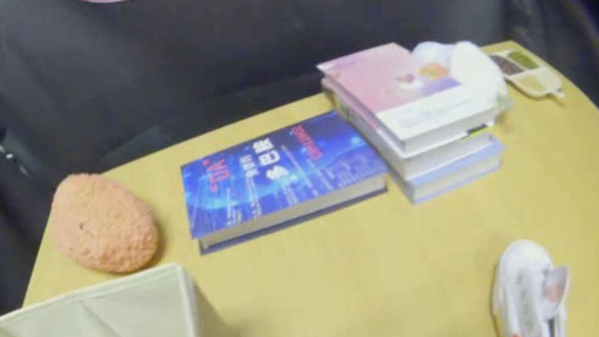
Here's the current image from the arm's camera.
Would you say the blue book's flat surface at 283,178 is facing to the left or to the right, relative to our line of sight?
Left.
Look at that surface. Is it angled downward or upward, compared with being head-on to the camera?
Up.
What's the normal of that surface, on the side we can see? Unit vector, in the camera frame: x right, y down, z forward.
x=-0.19, y=-0.73, z=-0.65
